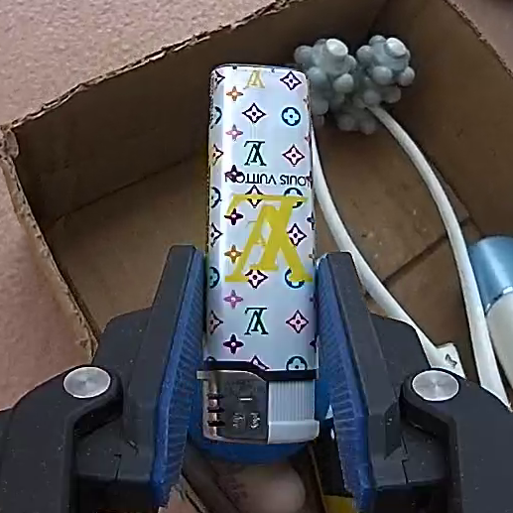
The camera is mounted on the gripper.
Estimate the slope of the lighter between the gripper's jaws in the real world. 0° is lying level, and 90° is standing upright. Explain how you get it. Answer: Ends: upper (x=257, y=64); lower (x=265, y=460)
Axis, lower to upper (right, down, forward): (-0.02, -0.99, 0.14)
Up: (0.23, -0.32, -0.92)
Result: 11°
